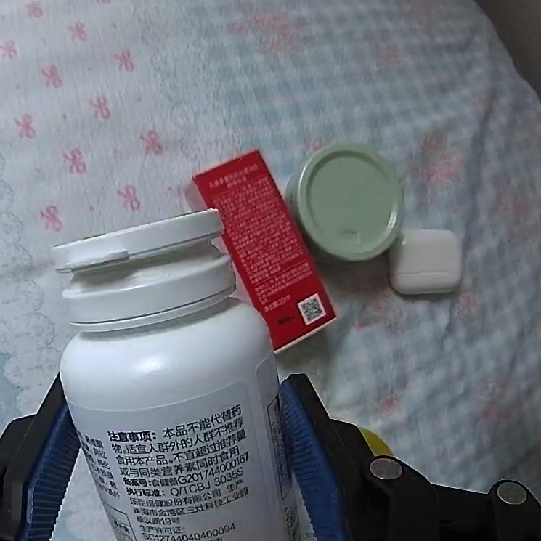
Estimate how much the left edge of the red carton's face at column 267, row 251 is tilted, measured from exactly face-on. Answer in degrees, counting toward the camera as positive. 18
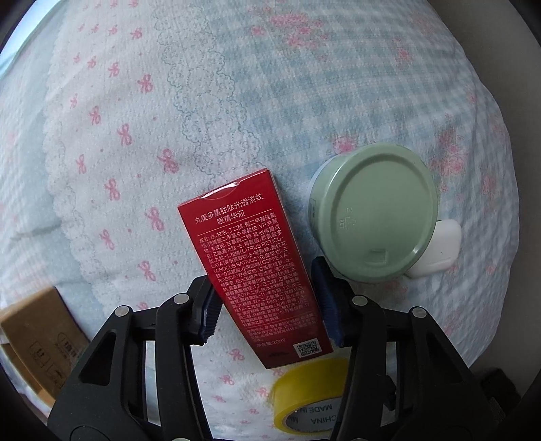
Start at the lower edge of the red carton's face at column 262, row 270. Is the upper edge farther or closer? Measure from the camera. closer
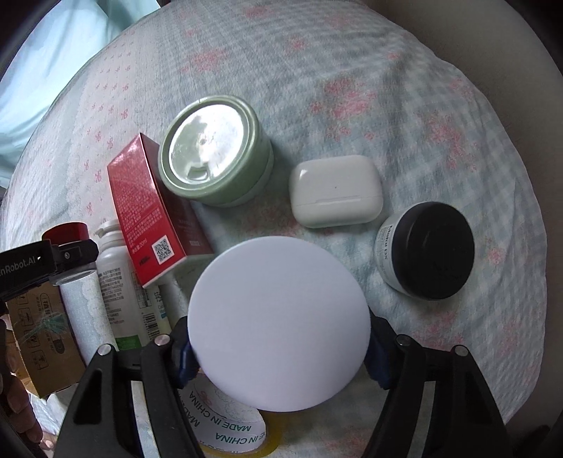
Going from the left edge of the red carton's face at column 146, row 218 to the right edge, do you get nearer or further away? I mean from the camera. nearer
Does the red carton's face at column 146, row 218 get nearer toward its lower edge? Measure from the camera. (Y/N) Y
